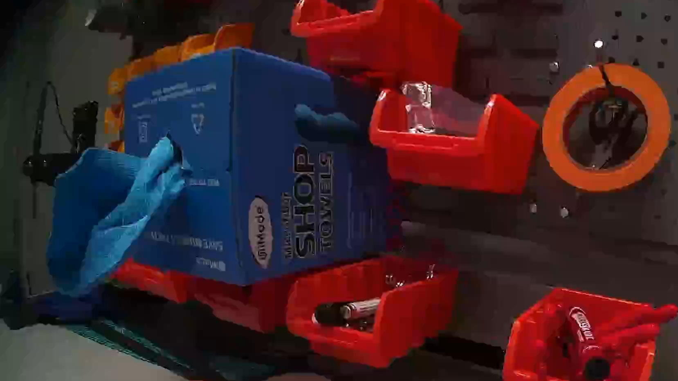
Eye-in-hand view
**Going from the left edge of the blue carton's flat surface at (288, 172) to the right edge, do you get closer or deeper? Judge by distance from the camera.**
Deeper.

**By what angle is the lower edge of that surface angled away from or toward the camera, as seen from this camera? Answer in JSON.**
{"direction": "away", "degrees": 2}

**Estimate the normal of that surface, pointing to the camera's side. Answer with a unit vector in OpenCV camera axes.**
[0.75, 0.05, -0.66]

